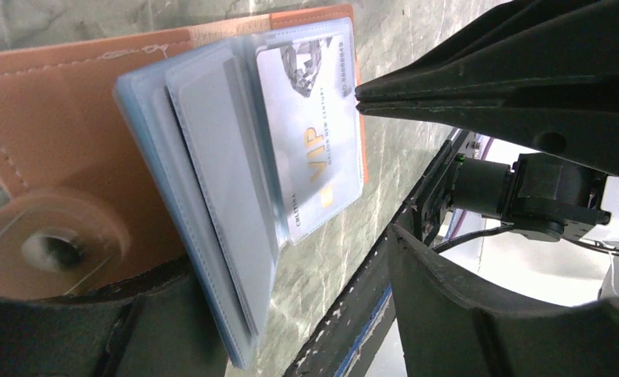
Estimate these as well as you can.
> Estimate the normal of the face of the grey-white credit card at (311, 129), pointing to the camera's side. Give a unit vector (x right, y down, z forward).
[0.71, 0.25, -0.66]
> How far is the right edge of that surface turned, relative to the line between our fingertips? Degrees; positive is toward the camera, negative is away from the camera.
-49
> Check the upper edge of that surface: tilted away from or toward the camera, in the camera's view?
Toward
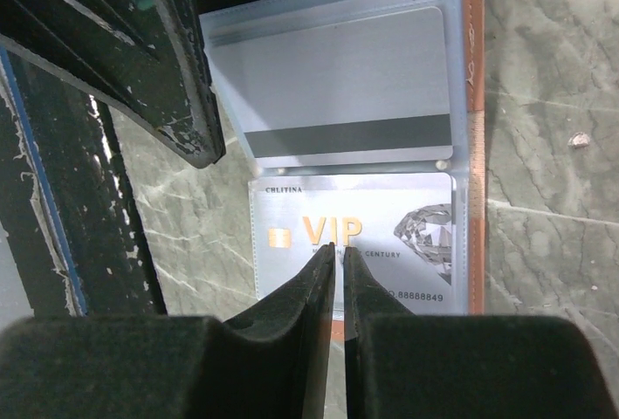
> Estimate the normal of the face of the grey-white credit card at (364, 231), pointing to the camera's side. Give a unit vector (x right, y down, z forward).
[-0.45, 0.11, -0.89]
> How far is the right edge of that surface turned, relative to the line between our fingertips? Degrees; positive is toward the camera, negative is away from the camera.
20
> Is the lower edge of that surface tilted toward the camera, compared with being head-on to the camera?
Nope
